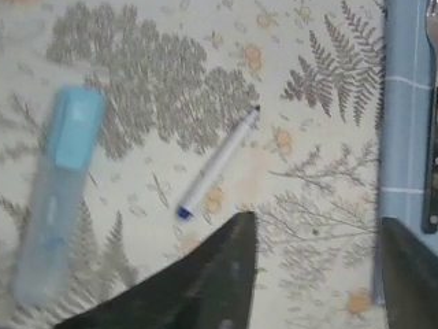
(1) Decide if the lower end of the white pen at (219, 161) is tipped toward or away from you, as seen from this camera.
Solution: Toward me.
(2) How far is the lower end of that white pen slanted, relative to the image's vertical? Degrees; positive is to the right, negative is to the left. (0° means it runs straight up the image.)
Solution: -36
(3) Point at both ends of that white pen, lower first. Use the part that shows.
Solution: (179, 217) and (259, 106)
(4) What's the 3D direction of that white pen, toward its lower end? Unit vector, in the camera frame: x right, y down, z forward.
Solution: x=-0.57, y=0.80, z=-0.18
